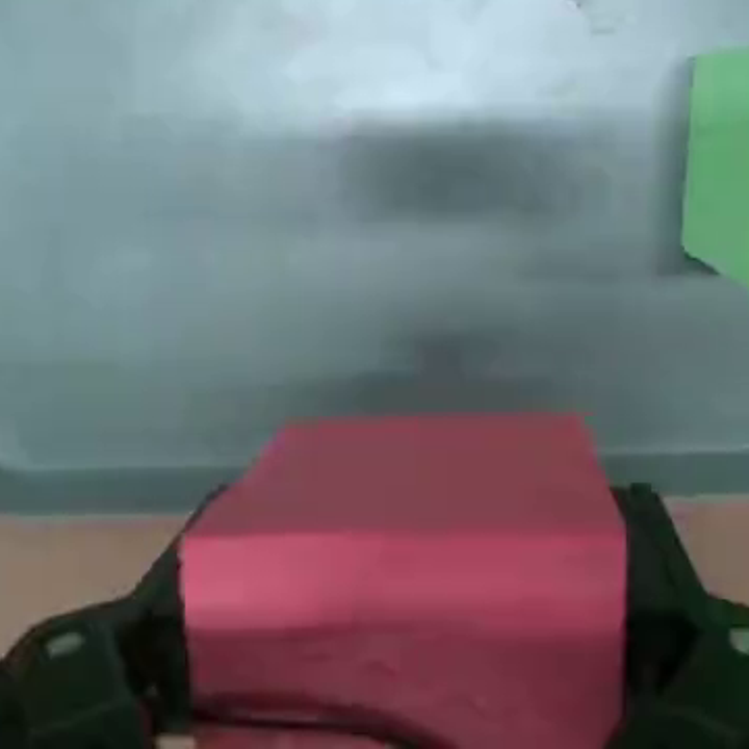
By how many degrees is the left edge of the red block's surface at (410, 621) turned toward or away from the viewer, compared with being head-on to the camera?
6° away from the viewer
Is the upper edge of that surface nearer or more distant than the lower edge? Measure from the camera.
nearer
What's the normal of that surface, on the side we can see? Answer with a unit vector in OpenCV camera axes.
(-0.15, 0.17, -0.97)
